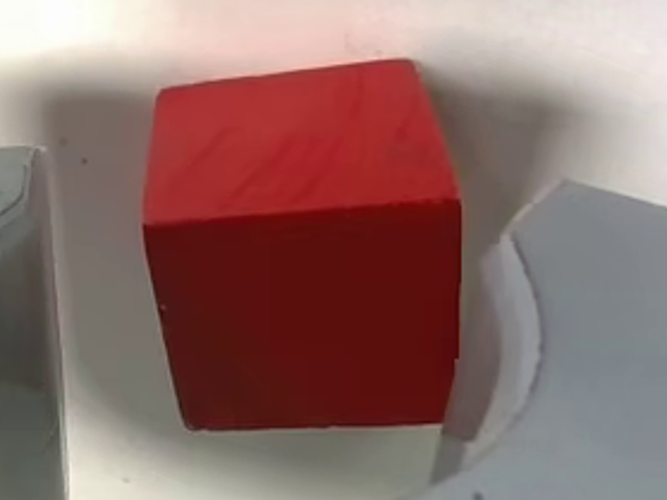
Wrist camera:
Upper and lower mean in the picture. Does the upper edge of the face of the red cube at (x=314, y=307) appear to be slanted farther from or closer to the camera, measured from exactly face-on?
closer

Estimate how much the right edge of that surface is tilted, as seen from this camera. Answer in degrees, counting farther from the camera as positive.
8

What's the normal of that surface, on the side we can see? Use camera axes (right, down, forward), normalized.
[0.13, 0.48, -0.87]

